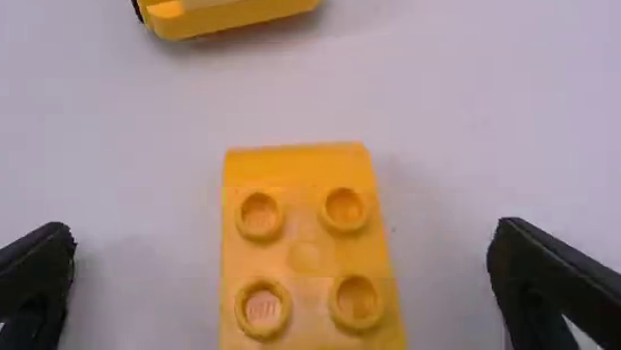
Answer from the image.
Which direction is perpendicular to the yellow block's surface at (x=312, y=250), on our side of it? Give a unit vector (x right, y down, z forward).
(0.02, -0.44, -0.90)

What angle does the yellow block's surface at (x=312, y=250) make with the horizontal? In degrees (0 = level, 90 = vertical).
2°

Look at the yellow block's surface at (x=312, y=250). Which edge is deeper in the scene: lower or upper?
The upper edge

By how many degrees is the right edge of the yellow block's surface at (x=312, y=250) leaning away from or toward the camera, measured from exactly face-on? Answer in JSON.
{"direction": "away", "degrees": 2}

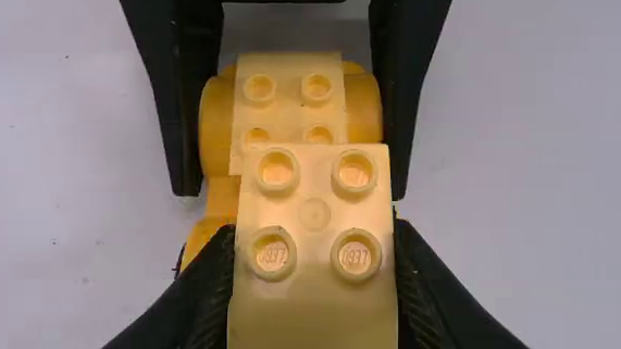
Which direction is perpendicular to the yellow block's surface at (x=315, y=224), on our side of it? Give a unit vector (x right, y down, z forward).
(-0.02, -0.28, -0.96)

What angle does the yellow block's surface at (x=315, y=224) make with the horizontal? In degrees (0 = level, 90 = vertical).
3°

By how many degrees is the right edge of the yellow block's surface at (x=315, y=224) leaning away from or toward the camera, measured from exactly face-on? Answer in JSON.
{"direction": "toward", "degrees": 1}

